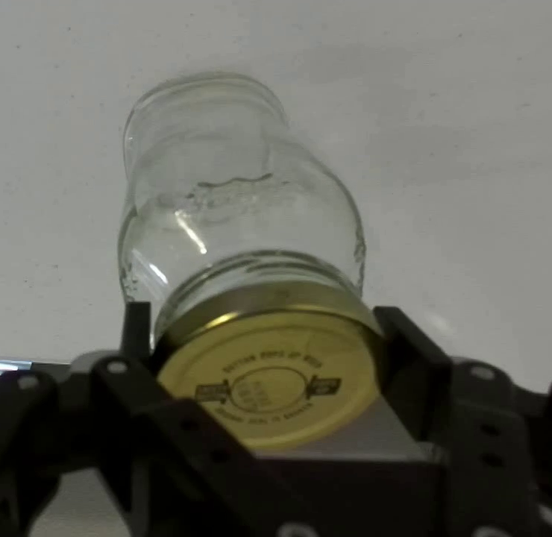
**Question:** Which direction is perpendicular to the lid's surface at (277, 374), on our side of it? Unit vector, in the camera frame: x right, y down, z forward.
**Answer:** (0.22, 0.62, -0.75)

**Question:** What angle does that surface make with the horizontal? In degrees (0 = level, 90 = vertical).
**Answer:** 6°.

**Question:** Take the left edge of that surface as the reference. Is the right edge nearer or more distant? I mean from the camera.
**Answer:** More distant.

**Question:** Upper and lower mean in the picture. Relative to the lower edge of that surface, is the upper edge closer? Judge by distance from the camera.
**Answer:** Yes.

